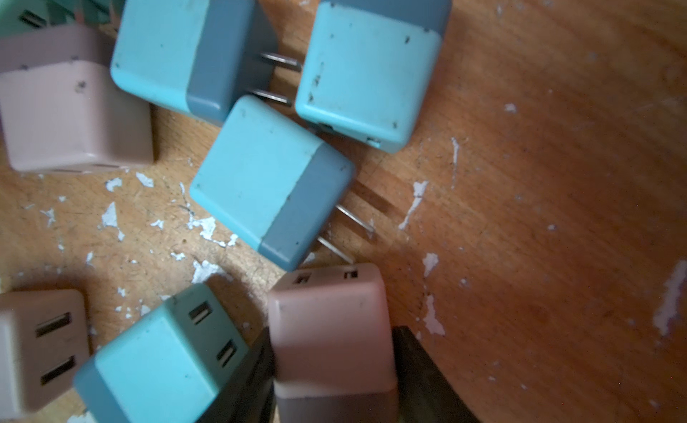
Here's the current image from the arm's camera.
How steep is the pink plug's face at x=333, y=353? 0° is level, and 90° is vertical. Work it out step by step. Normal (right, down, forward): (0.03, 0.04, -1.00)
Up: (-0.05, 0.05, -1.00)
Result: 5°
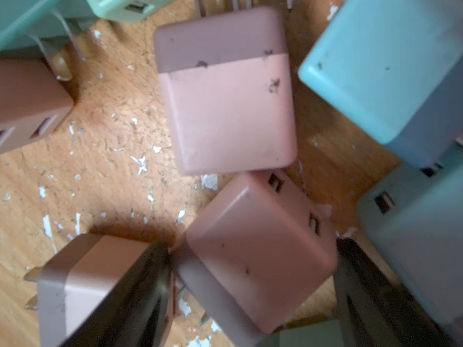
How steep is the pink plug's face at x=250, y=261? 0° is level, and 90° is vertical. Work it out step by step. Normal (right, down, forward): (-0.19, 0.34, -0.92)
Up: (-0.21, 0.38, -0.90)
Result: 3°
